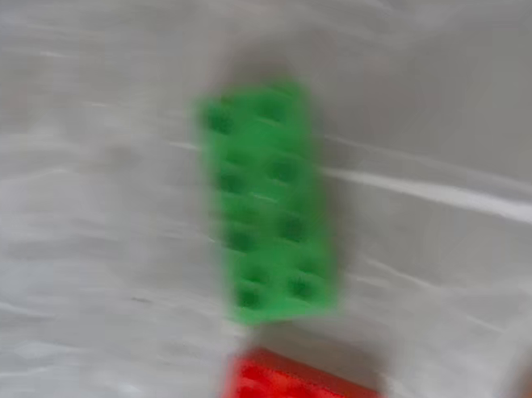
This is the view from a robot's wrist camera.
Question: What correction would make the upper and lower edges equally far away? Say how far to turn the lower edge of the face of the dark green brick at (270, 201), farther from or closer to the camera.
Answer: Turn it 2° farther from the camera

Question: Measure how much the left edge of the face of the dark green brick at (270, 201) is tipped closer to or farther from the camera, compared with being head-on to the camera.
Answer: 20° farther from the camera

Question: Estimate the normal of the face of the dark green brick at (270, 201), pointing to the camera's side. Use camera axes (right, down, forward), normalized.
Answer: x=-0.35, y=-0.03, z=-0.94

